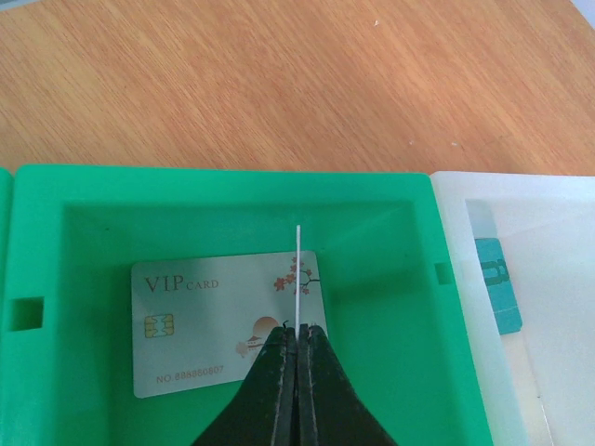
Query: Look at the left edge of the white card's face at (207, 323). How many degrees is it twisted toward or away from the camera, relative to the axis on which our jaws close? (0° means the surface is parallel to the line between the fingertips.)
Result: Toward the camera by 19 degrees
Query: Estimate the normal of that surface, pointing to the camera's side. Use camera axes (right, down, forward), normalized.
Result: (0.33, -0.27, -0.90)
